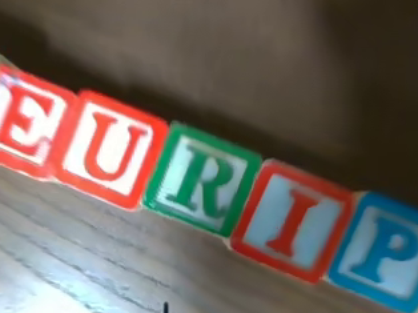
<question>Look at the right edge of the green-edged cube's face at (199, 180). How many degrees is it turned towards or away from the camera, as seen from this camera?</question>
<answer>2 deg away</answer>
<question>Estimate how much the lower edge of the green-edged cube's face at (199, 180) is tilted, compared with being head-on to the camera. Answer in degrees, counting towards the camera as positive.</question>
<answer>2</answer>
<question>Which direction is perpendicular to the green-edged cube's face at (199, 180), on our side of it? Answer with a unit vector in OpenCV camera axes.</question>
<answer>x=0.05, y=-0.10, z=-0.99</answer>
